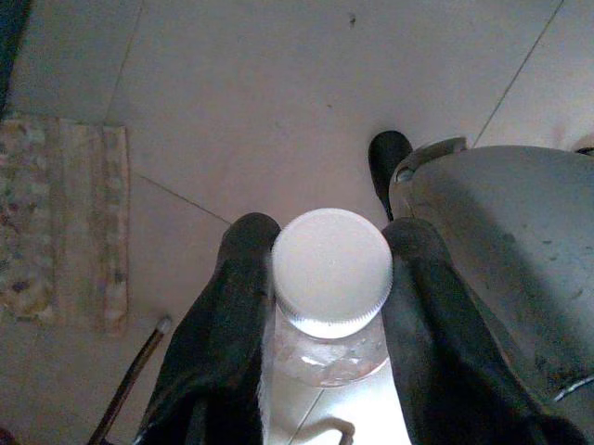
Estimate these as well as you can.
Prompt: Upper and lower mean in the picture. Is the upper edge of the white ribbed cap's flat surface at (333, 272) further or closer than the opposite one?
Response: Further.

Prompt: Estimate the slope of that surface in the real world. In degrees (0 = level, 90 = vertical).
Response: 34 degrees.

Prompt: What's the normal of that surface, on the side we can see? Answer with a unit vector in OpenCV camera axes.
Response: [0.01, -0.36, -0.93]

